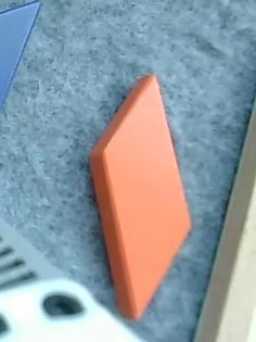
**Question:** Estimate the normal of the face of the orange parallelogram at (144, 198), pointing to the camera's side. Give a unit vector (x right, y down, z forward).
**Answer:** x=0.55, y=-0.07, z=-0.83

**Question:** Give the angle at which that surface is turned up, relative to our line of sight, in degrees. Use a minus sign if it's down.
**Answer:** 2

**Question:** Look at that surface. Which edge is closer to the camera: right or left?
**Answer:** Left

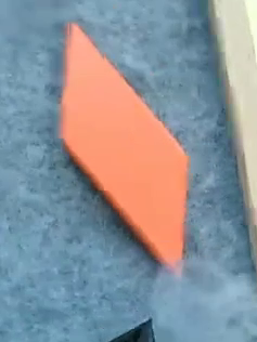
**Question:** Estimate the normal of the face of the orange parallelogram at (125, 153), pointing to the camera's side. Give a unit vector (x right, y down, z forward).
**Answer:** x=0.04, y=-0.25, z=-0.97

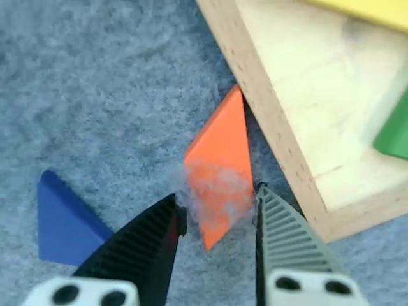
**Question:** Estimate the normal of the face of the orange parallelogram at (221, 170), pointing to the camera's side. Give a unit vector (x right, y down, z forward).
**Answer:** x=0.01, y=0.45, z=-0.89

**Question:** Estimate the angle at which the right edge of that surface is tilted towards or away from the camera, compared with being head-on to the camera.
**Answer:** Away by 4°

